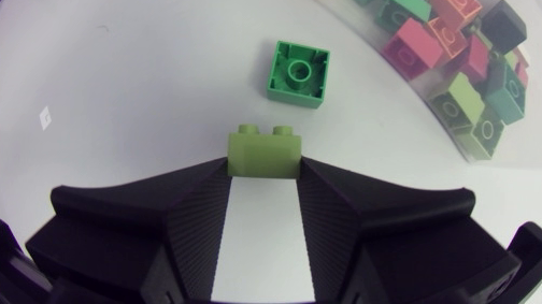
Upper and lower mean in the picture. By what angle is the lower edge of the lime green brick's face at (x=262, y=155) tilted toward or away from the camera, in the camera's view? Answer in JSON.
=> {"direction": "away", "degrees": 5}
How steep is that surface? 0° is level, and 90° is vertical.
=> 8 deg
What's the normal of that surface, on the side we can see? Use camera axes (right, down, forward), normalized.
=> (0.02, 0.07, -1.00)
